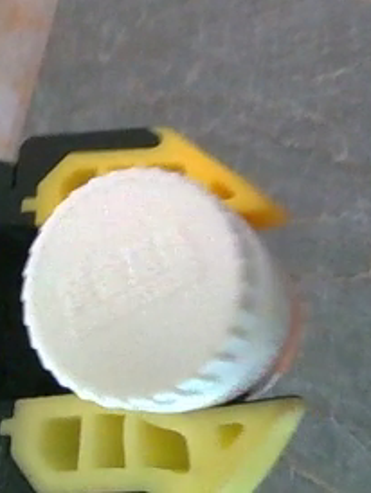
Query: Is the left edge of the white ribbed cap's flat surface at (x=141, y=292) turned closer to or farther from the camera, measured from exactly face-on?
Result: Farther.
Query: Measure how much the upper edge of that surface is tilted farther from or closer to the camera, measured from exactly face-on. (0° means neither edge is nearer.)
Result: 11° farther.
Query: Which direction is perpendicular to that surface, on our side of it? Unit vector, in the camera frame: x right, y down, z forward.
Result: [-0.18, -0.24, -0.95]
